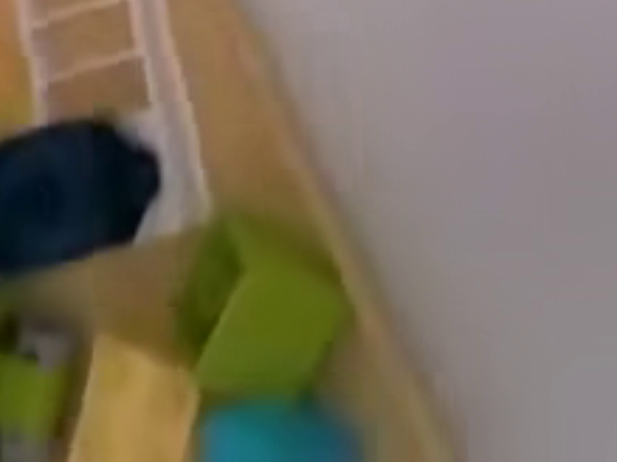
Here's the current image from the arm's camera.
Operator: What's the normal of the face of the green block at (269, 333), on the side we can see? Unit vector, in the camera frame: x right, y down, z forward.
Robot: (0.24, 0.41, -0.88)
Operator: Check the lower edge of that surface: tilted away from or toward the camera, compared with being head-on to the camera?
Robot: away
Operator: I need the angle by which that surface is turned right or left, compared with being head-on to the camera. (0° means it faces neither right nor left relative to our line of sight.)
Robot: 14° right
